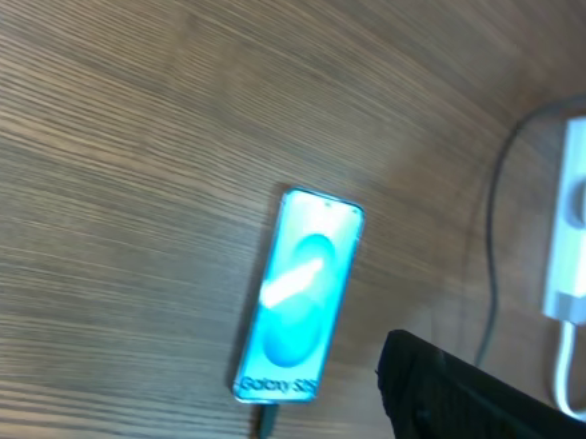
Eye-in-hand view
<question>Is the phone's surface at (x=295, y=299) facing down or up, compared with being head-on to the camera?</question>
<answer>Down</answer>
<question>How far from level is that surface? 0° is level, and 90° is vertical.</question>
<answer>2°</answer>
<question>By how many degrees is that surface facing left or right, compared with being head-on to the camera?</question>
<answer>39° right</answer>
